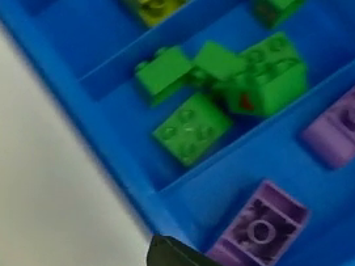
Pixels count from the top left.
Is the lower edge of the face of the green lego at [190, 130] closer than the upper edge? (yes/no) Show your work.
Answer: Normal (right, down, forward): x=0.20, y=-0.21, z=-0.96
Result: Yes.
